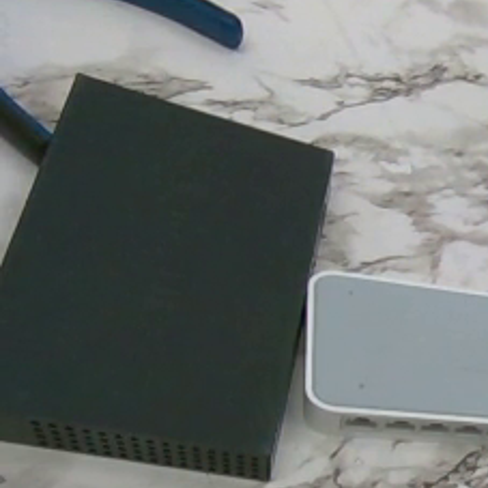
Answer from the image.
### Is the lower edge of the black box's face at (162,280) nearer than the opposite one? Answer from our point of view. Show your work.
Normal (right, down, forward): [0.05, -0.61, -0.79]
Result: yes

